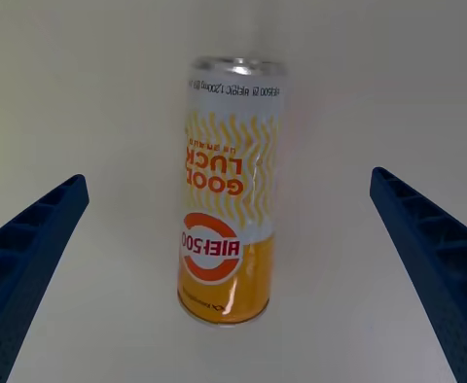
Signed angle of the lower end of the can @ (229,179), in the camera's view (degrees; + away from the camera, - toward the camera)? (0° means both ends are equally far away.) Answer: 24
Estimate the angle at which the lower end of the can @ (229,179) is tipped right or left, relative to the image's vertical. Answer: Left by 3°.
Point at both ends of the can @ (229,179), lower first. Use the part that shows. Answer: (223,323) and (235,57)
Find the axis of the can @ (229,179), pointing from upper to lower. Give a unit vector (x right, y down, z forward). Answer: (-0.05, 0.92, 0.40)
